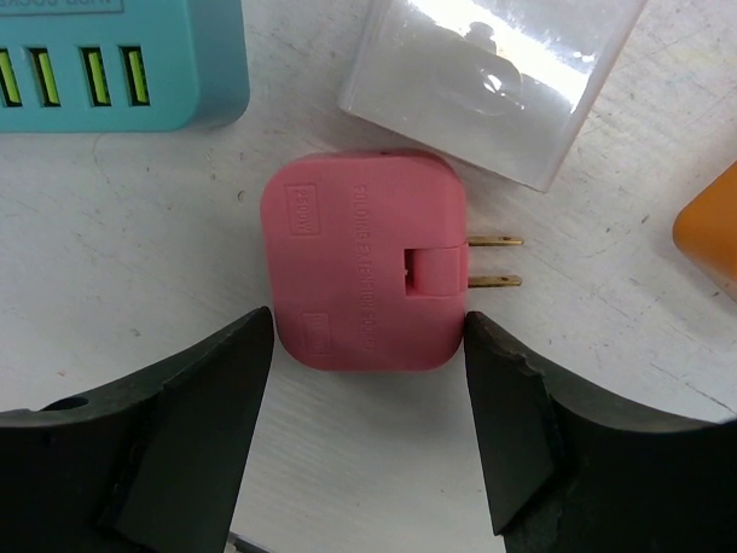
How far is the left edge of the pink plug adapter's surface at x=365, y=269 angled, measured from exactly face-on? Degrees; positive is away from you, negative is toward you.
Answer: 6
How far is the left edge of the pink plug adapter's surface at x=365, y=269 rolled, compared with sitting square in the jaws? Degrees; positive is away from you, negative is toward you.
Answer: 3
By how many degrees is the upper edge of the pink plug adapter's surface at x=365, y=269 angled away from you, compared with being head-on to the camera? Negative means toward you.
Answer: -20
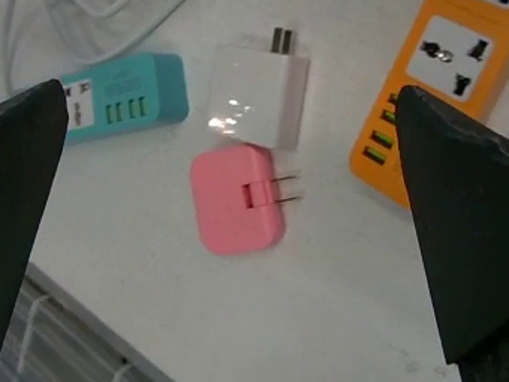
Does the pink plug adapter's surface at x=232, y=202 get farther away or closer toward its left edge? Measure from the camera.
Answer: farther away
